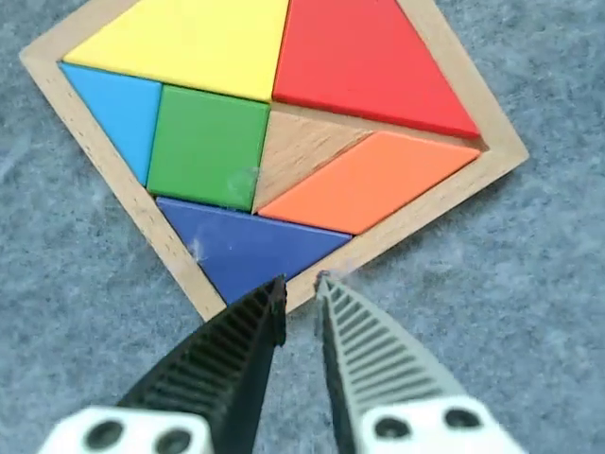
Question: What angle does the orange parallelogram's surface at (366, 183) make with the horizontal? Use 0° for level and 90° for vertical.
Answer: 1°

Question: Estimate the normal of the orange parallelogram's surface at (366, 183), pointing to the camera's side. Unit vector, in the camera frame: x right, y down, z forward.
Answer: x=0.00, y=0.11, z=-0.99

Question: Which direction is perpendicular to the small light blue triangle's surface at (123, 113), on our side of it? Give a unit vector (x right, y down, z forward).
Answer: x=0.00, y=0.10, z=-1.00

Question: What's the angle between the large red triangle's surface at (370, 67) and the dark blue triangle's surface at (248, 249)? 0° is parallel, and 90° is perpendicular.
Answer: 5°

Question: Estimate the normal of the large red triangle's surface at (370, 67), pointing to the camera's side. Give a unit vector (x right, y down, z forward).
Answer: x=0.00, y=0.07, z=-1.00

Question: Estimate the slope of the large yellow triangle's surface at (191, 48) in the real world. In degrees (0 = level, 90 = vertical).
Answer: 1°

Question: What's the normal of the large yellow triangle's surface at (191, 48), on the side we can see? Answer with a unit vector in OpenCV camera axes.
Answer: x=-0.01, y=0.08, z=-1.00

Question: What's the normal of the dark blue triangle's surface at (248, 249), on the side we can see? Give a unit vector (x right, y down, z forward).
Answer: x=0.00, y=0.16, z=-0.99

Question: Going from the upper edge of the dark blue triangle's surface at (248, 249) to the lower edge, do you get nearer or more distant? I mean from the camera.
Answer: more distant

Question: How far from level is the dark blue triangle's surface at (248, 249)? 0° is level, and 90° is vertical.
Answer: 4°

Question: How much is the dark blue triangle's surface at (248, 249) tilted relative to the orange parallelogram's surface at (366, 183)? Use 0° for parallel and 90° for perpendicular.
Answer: 3°

